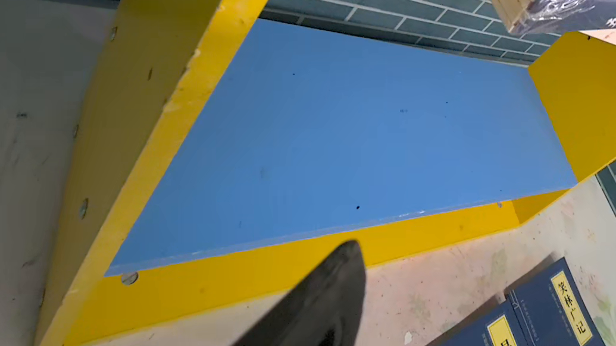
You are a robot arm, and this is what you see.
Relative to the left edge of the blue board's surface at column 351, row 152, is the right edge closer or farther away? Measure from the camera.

farther away

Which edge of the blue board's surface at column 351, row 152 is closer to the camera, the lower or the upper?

the lower edge

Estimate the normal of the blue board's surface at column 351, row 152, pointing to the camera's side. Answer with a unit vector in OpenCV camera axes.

x=0.35, y=-0.42, z=-0.84

